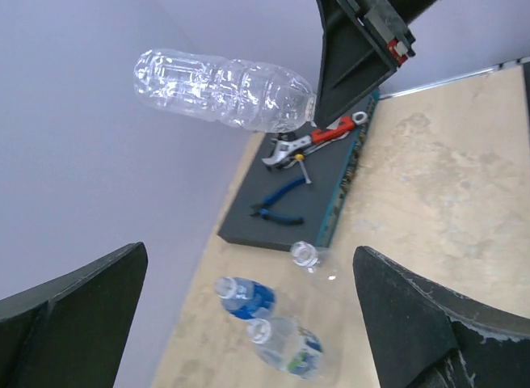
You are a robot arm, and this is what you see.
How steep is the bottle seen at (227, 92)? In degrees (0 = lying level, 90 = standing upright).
31°
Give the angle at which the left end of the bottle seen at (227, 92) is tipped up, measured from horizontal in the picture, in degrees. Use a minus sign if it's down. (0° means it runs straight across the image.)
12
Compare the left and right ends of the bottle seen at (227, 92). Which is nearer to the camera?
right
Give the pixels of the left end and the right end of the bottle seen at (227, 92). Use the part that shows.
(134, 71) and (314, 111)
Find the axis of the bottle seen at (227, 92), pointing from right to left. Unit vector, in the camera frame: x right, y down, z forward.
(-0.93, -0.27, 0.25)
